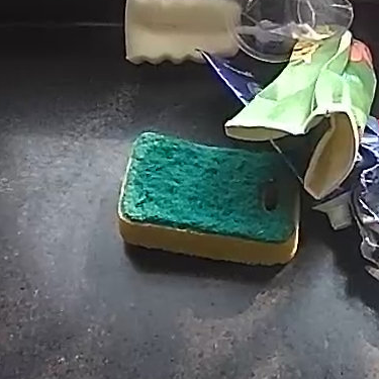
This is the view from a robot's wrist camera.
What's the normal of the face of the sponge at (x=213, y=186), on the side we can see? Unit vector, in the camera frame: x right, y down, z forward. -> [0.03, -0.57, -0.82]
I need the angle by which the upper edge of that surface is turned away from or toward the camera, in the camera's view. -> 35° away
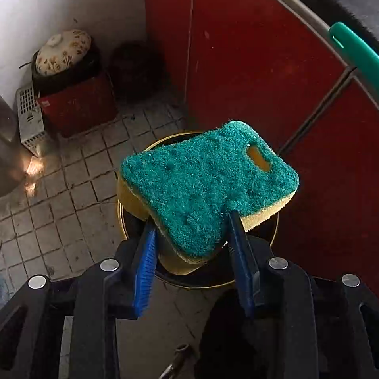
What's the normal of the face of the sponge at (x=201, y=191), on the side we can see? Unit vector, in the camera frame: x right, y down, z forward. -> [0.26, -0.53, -0.81]
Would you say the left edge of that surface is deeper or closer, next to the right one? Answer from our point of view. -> Closer
